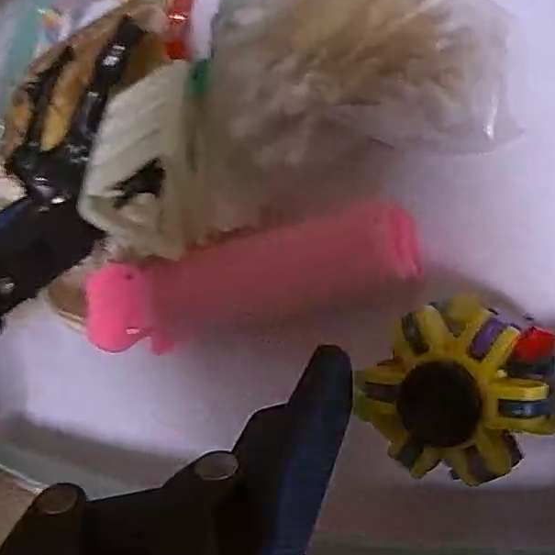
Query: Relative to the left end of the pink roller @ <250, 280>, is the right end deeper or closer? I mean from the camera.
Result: Closer.
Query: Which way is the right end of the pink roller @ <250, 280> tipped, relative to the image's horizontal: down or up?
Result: Up.
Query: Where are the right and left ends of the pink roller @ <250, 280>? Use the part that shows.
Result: <418, 235> and <84, 322>
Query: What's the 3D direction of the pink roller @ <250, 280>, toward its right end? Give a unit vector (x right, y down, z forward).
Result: x=0.85, y=-0.22, z=-0.48
